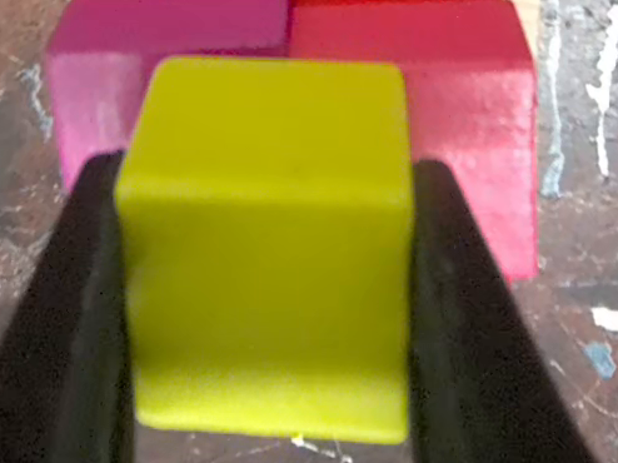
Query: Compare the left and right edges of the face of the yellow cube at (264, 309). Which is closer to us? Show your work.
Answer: Normal (right, down, forward): (-0.08, 0.62, -0.78)
Result: The right edge
